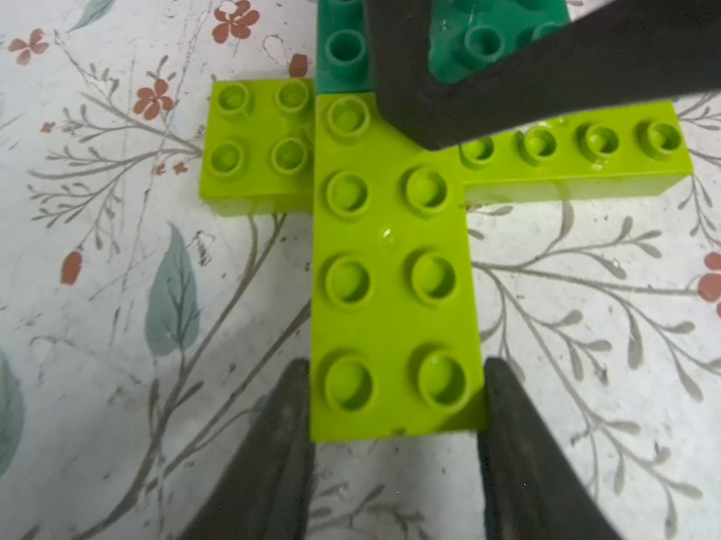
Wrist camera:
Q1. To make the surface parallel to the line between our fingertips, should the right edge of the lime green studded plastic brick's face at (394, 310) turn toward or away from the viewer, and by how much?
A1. Turn it 1° toward the viewer

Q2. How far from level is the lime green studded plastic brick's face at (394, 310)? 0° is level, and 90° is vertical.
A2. 1°

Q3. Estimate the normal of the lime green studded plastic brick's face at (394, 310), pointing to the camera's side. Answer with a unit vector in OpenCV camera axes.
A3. [-0.08, -0.14, -0.99]

